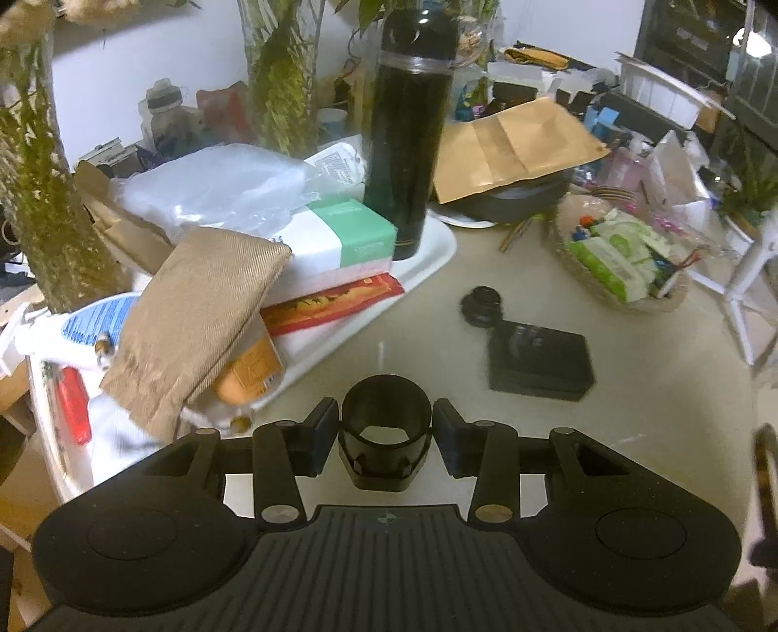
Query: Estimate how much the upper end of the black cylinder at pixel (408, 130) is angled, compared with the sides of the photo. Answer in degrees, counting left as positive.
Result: -6
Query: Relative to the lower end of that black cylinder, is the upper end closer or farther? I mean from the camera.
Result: Closer.
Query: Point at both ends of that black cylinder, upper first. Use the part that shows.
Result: (421, 5) and (395, 259)
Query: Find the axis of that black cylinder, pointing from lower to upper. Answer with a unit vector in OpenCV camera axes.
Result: (0.07, -0.69, -0.72)
